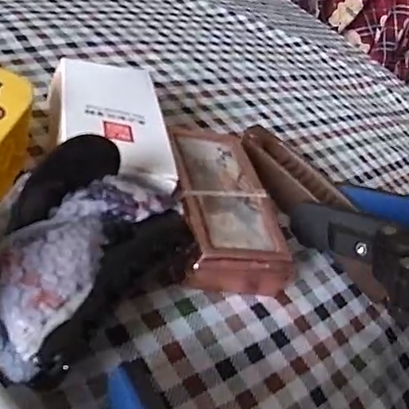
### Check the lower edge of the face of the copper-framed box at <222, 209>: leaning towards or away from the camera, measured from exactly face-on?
towards

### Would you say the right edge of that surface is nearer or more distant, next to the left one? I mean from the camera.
more distant

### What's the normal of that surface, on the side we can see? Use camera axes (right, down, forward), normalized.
(0.37, -0.70, -0.61)

